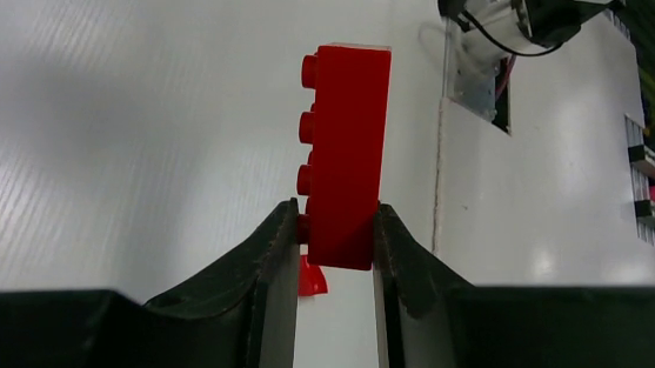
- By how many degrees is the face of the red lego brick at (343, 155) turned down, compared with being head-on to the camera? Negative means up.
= 14
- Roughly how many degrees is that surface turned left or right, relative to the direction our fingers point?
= 7° left
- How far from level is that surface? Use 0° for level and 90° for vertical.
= 53°
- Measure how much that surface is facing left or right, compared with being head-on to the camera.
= 7° left
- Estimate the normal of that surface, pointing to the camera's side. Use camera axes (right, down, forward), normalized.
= x=-0.16, y=0.30, z=-0.94
